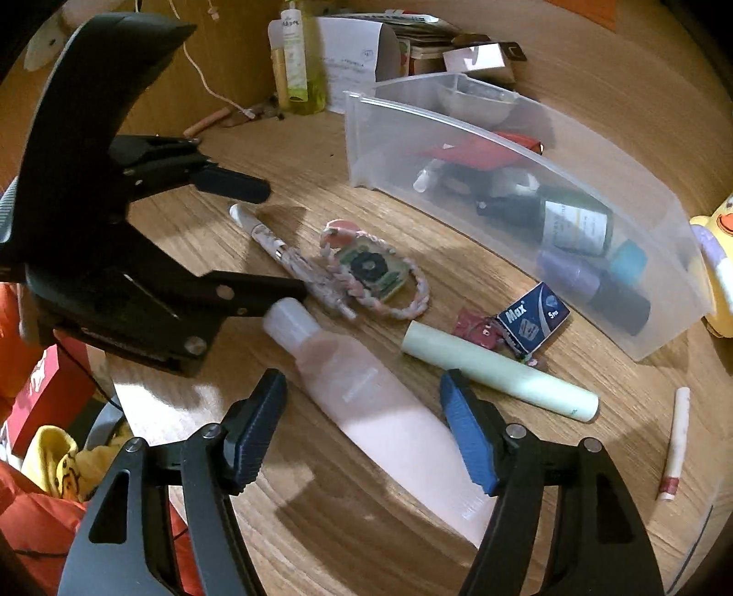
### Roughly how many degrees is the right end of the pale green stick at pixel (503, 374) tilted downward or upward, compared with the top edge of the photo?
22° down

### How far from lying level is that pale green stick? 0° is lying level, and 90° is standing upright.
1°

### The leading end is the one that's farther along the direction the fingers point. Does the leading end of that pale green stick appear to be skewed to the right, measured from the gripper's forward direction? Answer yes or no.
no

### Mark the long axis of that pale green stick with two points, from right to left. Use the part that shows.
(598, 413) and (405, 334)

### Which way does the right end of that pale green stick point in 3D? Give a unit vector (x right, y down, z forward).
x=0.90, y=0.37, z=-0.24

